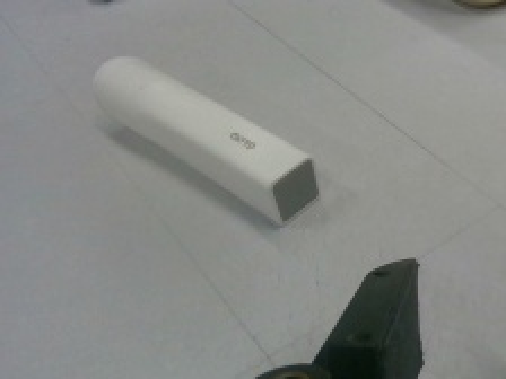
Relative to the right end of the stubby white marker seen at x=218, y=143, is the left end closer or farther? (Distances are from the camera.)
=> farther
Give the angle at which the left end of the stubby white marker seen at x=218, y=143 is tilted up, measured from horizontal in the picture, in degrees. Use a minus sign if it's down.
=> 30
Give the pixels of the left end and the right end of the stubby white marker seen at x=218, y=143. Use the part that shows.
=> x=96, y=72 and x=315, y=199
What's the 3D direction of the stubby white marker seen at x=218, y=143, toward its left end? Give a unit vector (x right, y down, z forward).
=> [-0.66, -0.42, 0.62]
